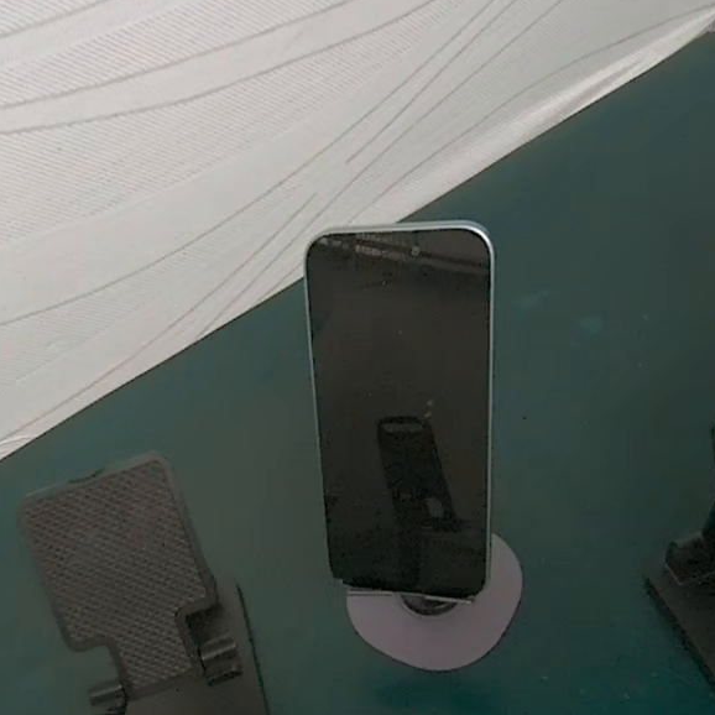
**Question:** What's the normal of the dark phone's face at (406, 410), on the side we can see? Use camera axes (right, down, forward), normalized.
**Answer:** [-0.24, 0.31, -0.92]

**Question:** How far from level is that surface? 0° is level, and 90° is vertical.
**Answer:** 66 degrees

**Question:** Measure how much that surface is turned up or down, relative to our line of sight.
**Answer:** Down by 22 degrees

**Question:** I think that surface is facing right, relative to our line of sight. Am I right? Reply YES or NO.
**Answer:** NO

